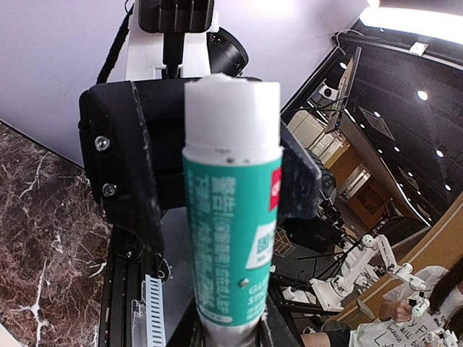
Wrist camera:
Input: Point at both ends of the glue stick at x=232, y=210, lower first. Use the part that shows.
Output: x=229, y=346 and x=234, y=74
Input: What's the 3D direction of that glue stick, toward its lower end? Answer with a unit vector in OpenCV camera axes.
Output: [-0.01, 0.95, 0.32]
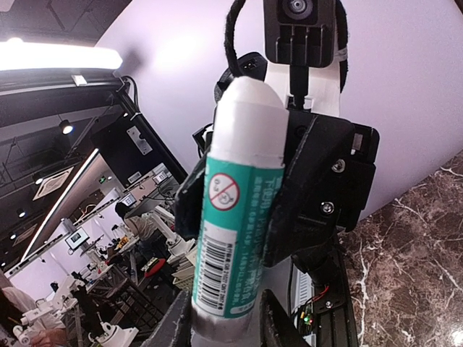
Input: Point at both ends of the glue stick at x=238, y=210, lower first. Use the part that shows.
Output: x=216, y=341 and x=256, y=78
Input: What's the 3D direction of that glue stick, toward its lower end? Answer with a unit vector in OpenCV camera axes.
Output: [-0.13, 0.98, 0.16]
